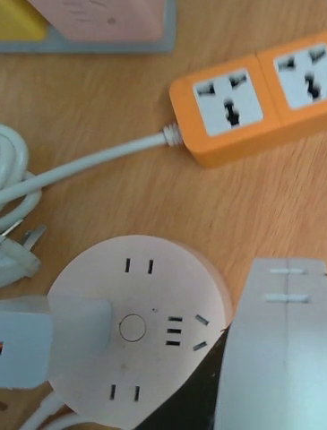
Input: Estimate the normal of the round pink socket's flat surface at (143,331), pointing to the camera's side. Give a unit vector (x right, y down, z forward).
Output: [-0.30, -0.13, -0.95]
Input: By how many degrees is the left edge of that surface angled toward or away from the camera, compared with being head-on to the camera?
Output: 20 deg away from the camera.
